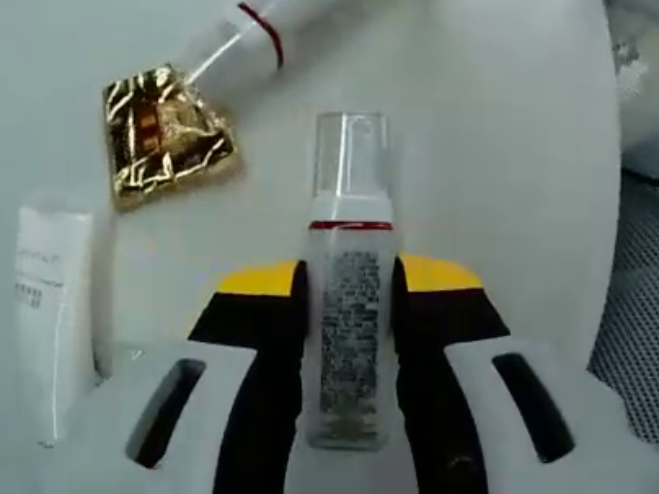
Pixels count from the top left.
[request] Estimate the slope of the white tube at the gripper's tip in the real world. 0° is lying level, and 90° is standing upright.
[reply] 7 deg
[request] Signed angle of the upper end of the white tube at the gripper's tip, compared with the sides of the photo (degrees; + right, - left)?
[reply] 2
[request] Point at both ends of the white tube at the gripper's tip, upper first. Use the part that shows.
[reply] (355,114) and (341,449)
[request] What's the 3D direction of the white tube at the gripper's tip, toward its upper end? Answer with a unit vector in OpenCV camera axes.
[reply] x=0.05, y=-0.99, z=0.15
